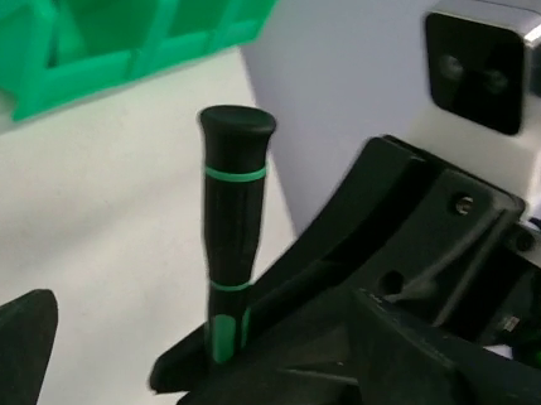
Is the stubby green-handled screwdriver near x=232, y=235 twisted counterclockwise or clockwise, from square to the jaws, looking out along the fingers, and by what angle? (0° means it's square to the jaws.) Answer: 2° CW
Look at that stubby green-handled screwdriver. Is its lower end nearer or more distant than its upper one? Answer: more distant
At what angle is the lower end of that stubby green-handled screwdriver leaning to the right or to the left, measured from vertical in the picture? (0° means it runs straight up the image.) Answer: 3° left
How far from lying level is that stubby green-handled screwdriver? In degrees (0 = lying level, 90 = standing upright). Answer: 26°
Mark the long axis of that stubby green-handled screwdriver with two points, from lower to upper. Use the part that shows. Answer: x=224, y=363 and x=239, y=106
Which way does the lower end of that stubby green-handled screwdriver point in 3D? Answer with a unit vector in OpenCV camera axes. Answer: [-0.09, 0.85, 0.53]
